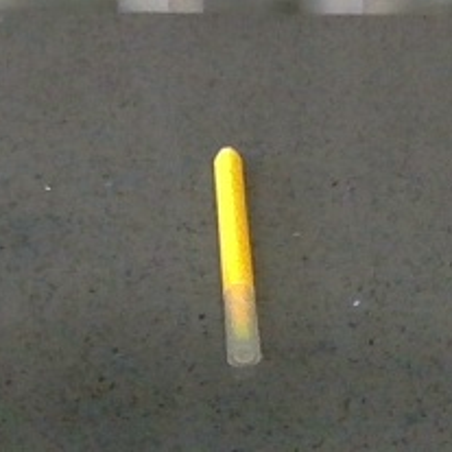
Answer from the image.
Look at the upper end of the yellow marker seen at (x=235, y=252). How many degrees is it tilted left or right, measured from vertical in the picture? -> left by 5 degrees
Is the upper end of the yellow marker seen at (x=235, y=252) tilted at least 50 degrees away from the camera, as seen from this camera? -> nope
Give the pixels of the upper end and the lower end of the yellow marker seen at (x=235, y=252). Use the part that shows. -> (x=226, y=147) and (x=245, y=365)
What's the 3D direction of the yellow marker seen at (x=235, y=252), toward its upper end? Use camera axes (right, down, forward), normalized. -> [-0.06, -0.77, 0.64]
